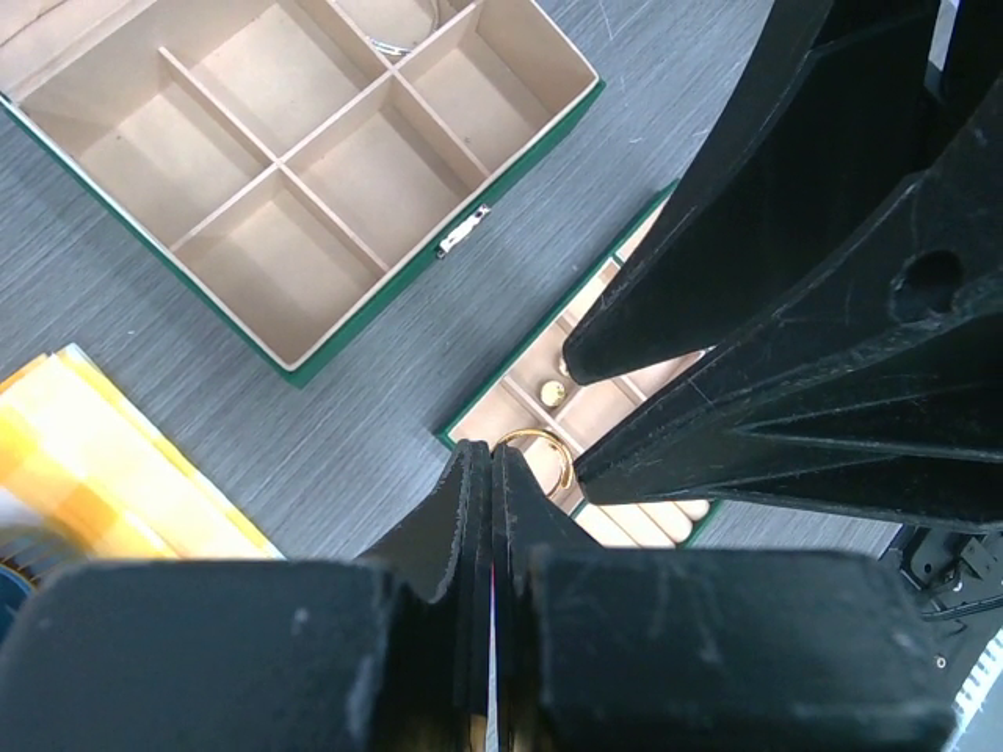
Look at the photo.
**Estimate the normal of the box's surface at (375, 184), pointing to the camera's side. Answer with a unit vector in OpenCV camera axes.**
x=0.23, y=-0.06, z=-0.97

